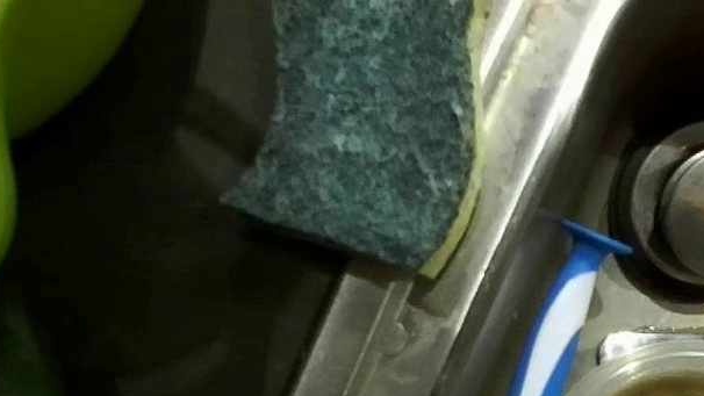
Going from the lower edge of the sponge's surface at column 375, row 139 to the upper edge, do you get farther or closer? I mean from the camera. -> farther
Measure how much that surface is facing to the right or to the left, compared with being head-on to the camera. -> to the left by 21 degrees
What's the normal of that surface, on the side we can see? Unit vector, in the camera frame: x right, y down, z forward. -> (-0.38, -0.21, -0.90)
